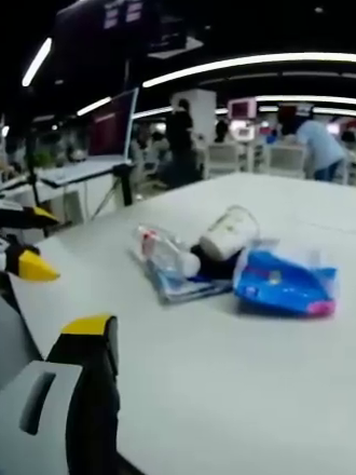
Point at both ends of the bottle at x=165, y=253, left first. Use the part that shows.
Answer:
x=136, y=229 and x=195, y=275
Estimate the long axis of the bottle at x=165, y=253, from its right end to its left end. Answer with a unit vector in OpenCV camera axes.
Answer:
x=-0.64, y=-0.43, z=0.64
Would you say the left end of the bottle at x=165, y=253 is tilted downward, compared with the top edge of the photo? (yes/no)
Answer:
no
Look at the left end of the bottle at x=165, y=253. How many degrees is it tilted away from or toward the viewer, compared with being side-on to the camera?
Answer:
41° away
